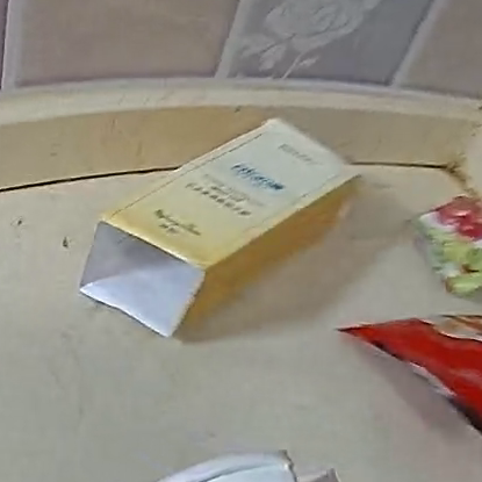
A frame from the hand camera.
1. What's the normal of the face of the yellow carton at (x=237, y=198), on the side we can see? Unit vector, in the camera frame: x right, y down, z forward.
(0.22, -0.75, -0.63)
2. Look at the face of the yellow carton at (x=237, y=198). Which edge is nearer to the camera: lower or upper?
Lower
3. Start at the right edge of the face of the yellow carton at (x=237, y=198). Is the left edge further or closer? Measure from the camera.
Closer
